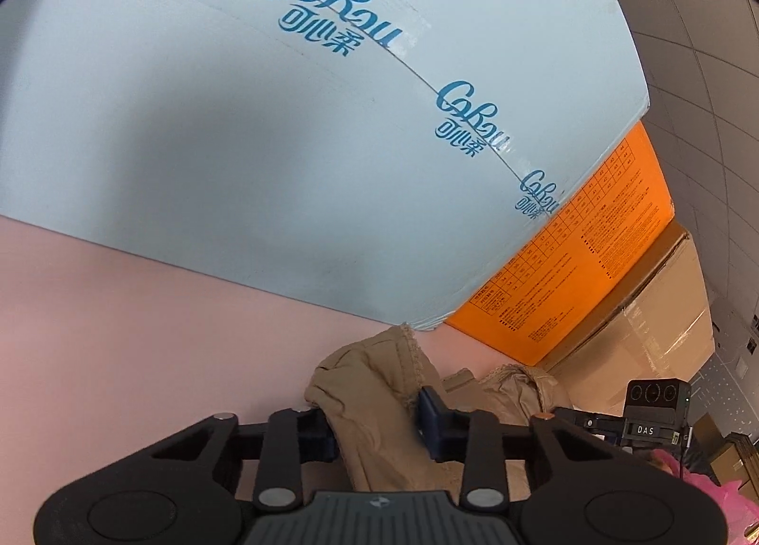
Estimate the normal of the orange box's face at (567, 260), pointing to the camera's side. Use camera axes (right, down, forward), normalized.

(0.19, 0.54, -0.82)

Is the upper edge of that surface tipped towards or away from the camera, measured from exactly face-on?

towards

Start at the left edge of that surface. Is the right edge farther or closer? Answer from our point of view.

farther

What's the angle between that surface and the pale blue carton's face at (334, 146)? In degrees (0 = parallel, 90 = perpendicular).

16°

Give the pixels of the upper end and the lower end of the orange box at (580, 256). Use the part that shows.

(667, 146) and (479, 360)

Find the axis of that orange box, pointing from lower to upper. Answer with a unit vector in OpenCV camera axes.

(0.57, -0.74, -0.36)

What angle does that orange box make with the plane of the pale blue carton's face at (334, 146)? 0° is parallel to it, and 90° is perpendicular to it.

2°

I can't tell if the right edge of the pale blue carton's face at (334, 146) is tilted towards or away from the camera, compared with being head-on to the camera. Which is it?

away

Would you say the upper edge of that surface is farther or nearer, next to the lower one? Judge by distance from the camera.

nearer

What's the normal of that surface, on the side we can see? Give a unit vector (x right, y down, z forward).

(0.38, 0.66, -0.64)

